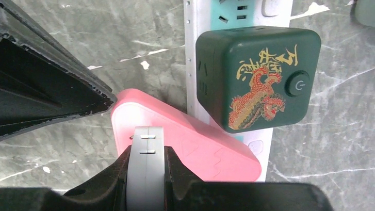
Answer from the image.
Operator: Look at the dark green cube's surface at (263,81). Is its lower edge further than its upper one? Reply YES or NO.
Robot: YES
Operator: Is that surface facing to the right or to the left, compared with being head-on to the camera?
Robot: Right
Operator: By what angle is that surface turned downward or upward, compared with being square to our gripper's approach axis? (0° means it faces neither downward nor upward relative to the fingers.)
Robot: 29° up
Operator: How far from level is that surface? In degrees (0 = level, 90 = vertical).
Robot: 8°
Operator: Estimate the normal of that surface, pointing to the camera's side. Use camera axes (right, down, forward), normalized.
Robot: x=0.19, y=0.28, z=-0.94
